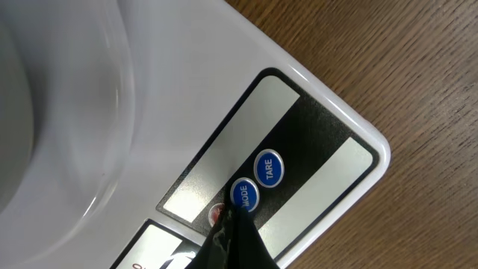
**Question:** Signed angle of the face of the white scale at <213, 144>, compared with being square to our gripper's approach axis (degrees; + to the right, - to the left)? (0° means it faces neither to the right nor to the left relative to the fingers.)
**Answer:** 1

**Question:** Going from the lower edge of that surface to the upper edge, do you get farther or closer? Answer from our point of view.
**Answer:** closer

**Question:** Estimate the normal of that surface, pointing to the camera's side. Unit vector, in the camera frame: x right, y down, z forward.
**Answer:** [0.01, 0.32, -0.95]

